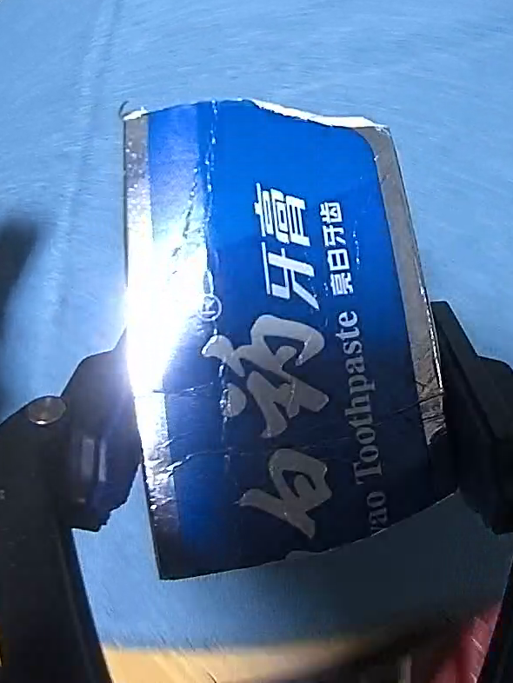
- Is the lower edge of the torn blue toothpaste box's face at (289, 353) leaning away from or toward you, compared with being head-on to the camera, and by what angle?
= 8 deg toward me
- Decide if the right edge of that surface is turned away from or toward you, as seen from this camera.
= Away from me
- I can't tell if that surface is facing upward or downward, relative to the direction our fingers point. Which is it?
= Upward
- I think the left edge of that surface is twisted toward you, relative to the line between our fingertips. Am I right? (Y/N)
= Y
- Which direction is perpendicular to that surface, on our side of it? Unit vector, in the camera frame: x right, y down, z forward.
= (0.18, -0.15, -0.97)
